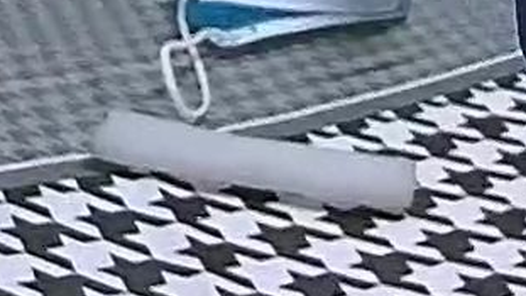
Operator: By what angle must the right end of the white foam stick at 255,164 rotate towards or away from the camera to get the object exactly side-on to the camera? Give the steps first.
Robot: Ends: right 416,188; left 96,133
Axis, left to right (right, down, forward): (0.98, 0.19, 0.02)
Result: Turn it 1° towards the camera
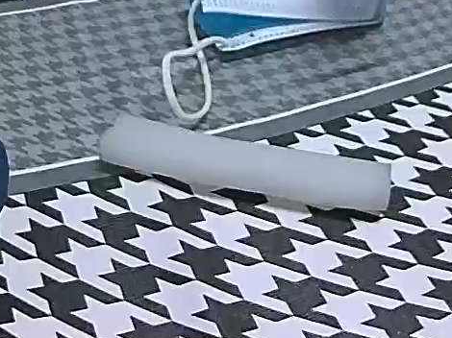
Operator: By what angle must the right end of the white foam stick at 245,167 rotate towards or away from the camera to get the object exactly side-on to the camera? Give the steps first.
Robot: Ends: right 390,192; left 102,134
Axis, left to right (right, down, forward): (0.98, 0.21, -0.08)
Result: Turn it 3° away from the camera
